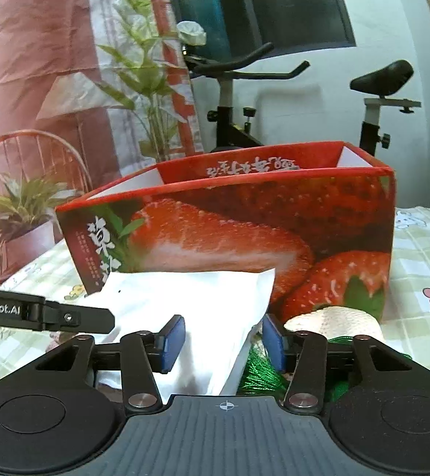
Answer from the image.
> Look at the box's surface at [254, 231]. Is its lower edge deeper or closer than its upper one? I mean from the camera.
Deeper
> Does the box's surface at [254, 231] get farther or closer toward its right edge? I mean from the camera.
Closer
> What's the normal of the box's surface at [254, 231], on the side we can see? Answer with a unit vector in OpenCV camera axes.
[-0.31, 0.41, -0.85]
